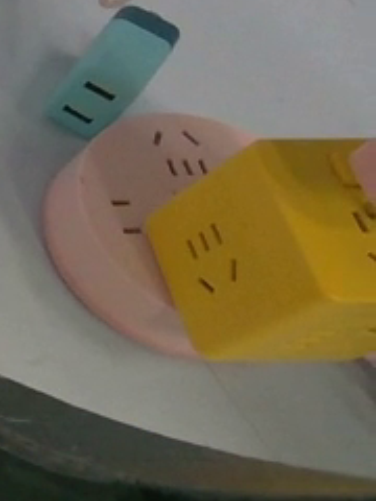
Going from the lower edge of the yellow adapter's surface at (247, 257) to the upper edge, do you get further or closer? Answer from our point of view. Closer
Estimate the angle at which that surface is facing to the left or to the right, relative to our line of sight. 48° left
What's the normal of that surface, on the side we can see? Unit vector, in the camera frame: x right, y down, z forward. x=-0.76, y=0.10, z=-0.64
